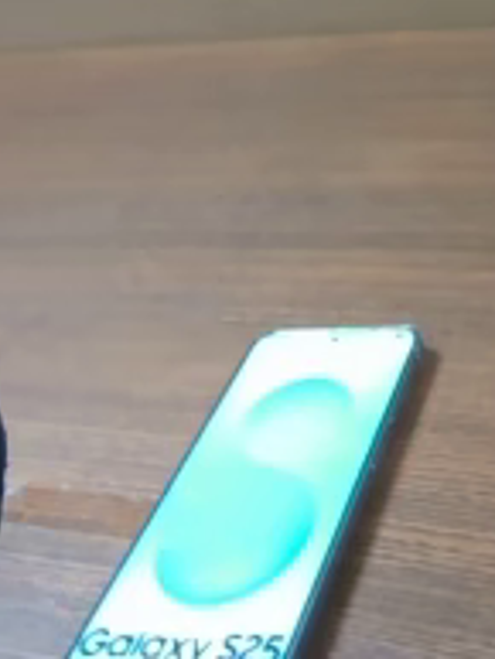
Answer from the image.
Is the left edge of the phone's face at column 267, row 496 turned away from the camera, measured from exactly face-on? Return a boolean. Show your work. Normal (right, down, forward): x=-0.32, y=-0.78, z=-0.54
Result: True
